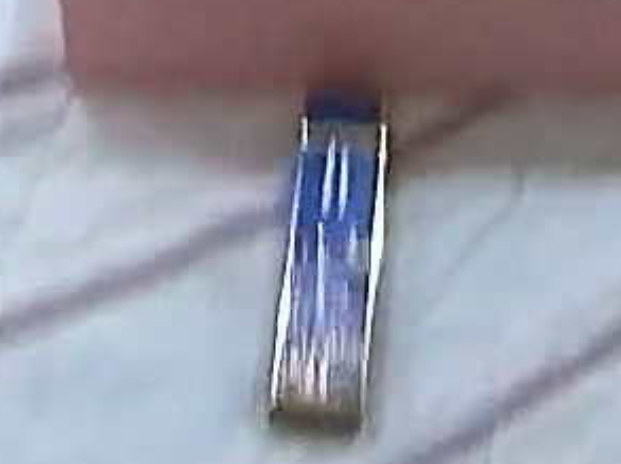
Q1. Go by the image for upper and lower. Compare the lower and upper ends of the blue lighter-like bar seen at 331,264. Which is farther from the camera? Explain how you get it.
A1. Ends: upper 347,90; lower 312,436
Axis, lower to upper (right, down, forward): x=0.09, y=-0.91, z=0.42
Result: Upper.

